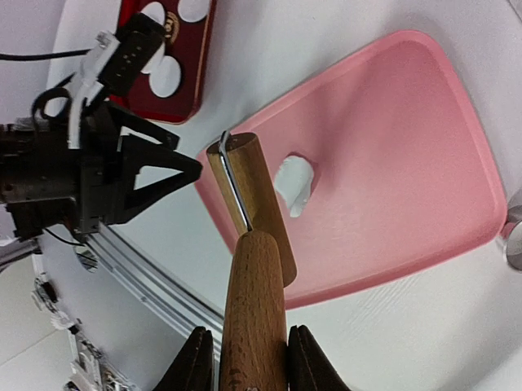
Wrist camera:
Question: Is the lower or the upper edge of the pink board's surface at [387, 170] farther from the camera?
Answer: the lower edge

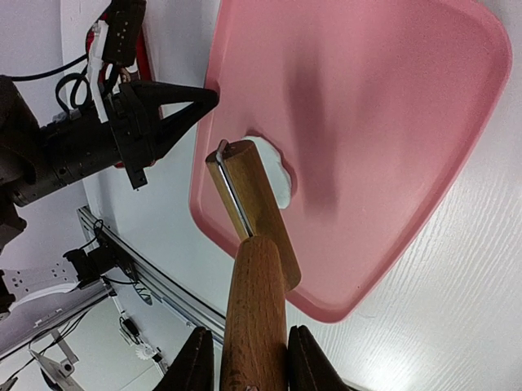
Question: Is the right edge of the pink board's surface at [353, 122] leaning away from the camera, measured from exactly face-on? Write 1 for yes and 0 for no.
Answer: 0

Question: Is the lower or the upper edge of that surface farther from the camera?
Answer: the lower edge

